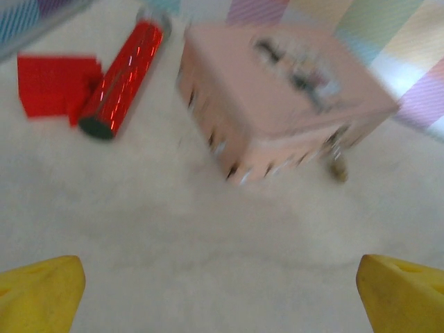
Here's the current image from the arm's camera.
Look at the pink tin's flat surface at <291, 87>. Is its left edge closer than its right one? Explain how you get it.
Normal (right, down, forward): (0.30, -0.53, -0.79)
Result: yes
